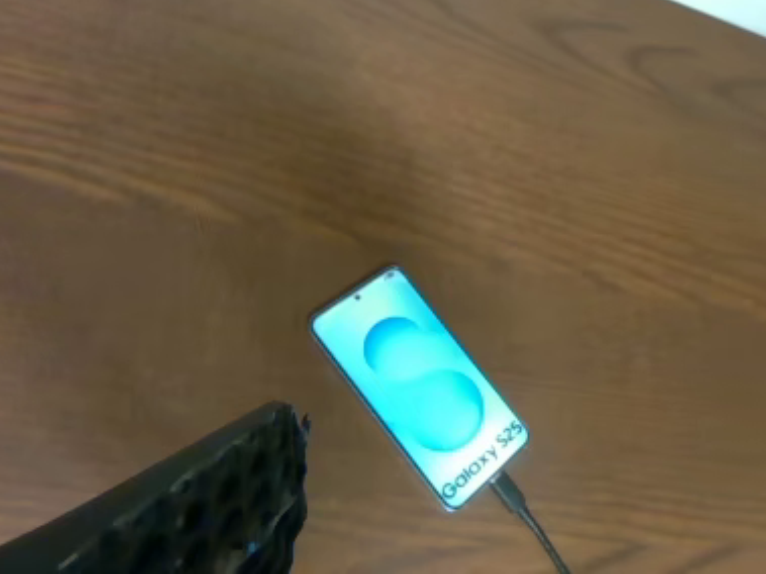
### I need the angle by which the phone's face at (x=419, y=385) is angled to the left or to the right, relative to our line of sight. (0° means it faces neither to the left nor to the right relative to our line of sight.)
11° right

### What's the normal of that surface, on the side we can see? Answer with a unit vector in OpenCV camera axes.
x=0.14, y=-0.31, z=-0.94

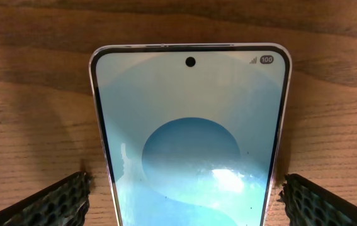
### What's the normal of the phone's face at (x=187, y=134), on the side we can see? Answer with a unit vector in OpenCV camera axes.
x=-0.01, y=0.31, z=-0.95

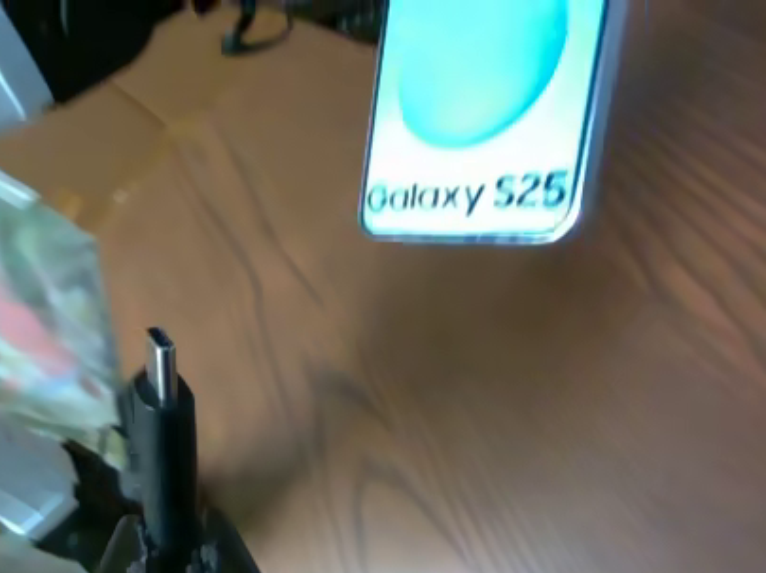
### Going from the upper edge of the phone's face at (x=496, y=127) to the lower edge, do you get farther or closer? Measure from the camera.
closer

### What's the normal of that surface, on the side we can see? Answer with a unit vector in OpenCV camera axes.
x=-0.60, y=-0.14, z=-0.79

